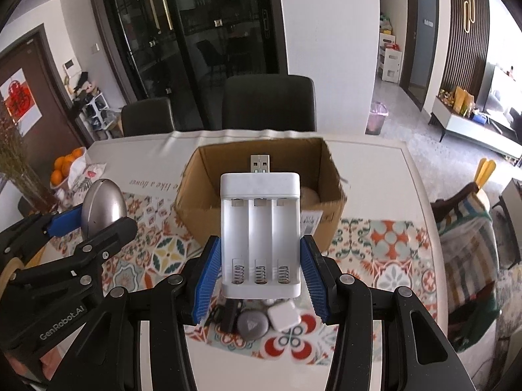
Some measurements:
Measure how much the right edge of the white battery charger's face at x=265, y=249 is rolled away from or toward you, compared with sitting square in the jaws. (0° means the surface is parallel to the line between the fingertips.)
Toward by 1 degree.

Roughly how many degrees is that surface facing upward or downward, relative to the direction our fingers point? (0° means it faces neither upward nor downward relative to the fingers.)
Up by 31 degrees.

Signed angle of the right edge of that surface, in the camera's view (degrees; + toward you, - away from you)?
0

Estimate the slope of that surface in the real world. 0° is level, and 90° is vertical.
25 degrees.

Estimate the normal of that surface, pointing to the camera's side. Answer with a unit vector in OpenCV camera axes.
x=-0.02, y=-0.24, z=-0.97

